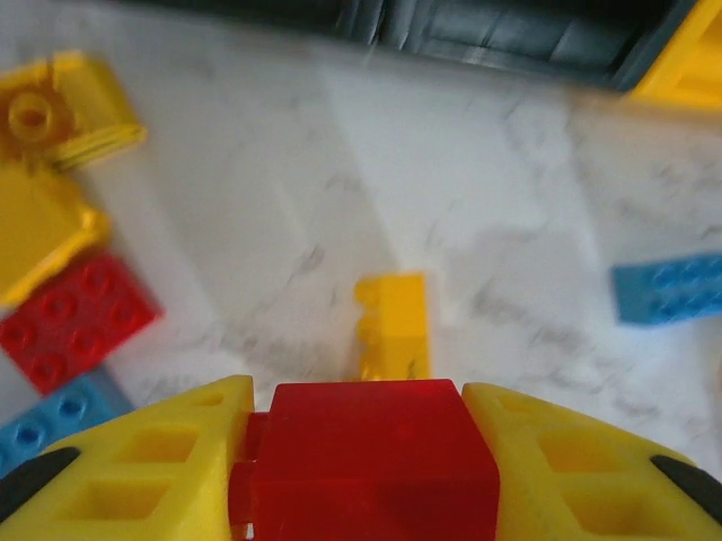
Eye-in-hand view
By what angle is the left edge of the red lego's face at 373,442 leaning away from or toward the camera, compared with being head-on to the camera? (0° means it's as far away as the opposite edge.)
4° toward
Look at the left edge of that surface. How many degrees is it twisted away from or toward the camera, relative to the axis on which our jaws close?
1° toward
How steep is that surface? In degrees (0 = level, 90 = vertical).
72°
